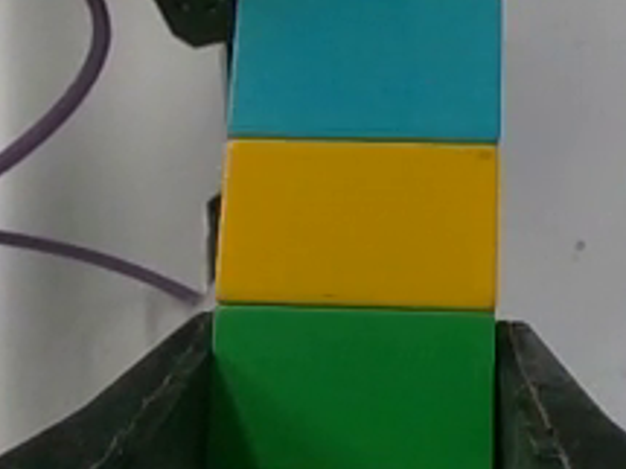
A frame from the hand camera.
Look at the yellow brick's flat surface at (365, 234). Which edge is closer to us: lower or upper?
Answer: lower
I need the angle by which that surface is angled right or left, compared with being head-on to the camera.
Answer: left by 3 deg
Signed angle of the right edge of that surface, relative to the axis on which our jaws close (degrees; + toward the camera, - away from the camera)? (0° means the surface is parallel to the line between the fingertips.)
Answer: 1
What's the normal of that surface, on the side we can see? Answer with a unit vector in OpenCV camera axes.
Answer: (-0.10, -0.19, -0.98)
